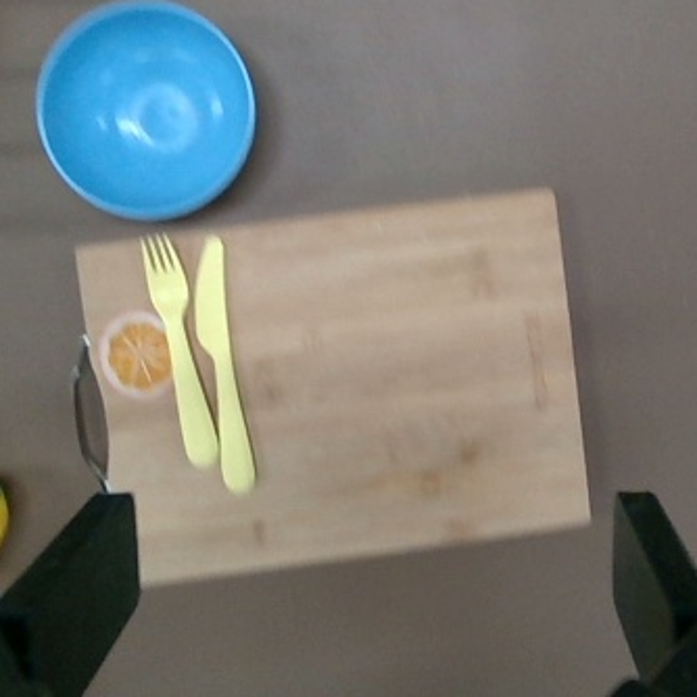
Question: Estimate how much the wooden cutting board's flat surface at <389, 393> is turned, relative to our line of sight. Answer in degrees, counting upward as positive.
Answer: -15

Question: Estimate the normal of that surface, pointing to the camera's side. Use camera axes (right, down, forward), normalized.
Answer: (-0.04, 0.21, -0.98)

